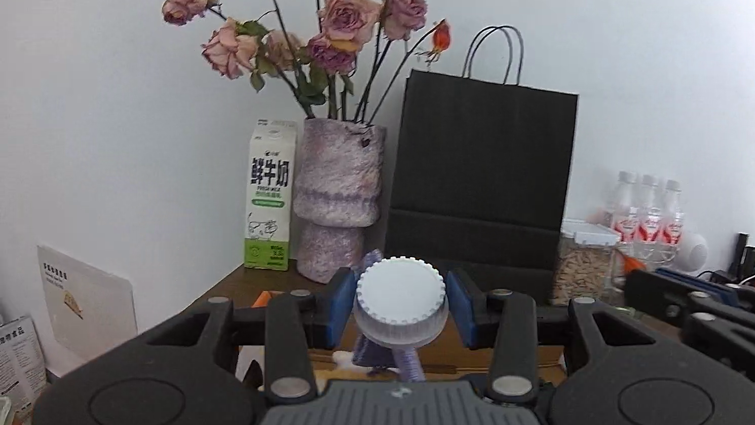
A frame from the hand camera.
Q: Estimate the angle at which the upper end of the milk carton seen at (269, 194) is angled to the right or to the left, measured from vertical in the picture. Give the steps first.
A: Ends: upper (273, 120); lower (269, 269)
Result: 2° right
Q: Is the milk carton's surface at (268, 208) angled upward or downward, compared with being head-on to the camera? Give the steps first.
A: Normal (right, down, forward): [0.16, 0.19, -0.97]
Result: down
